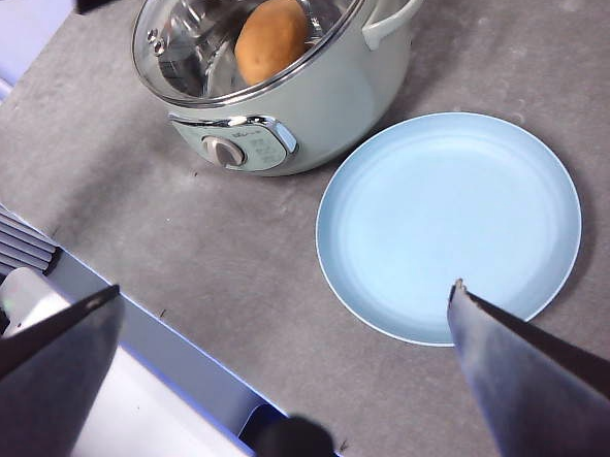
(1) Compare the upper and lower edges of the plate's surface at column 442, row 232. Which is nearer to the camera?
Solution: the lower edge
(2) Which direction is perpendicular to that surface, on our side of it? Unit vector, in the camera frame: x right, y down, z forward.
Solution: x=-0.35, y=-0.38, z=-0.85
